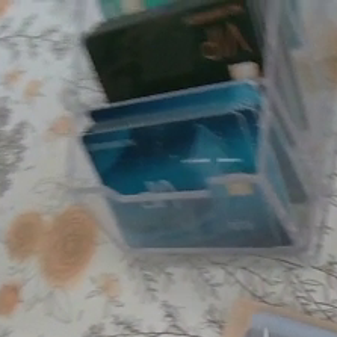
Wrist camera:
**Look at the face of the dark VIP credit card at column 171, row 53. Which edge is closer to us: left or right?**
Right

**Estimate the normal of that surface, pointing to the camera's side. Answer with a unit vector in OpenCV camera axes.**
[-0.59, 0.36, -0.72]

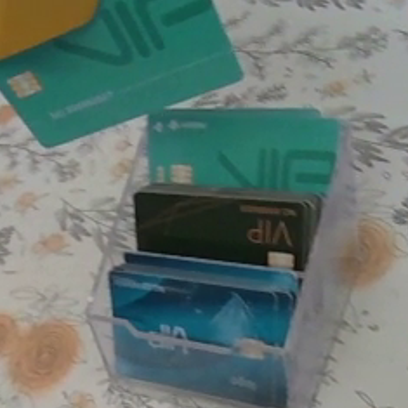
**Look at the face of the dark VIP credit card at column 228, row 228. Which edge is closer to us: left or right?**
Right

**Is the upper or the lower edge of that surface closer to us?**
Upper

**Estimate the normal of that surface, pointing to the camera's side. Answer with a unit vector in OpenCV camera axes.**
[-0.47, 0.13, -0.87]

